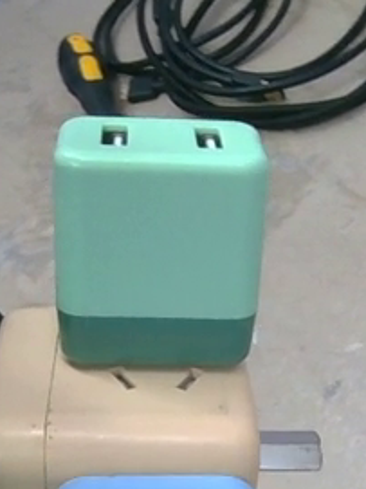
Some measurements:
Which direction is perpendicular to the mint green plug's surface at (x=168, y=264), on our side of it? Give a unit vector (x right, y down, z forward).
[0.02, 0.34, -0.94]
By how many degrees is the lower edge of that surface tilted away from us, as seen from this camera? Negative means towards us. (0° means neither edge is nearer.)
21
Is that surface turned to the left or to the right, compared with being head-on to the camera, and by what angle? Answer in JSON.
{"direction": "none", "degrees": 0}
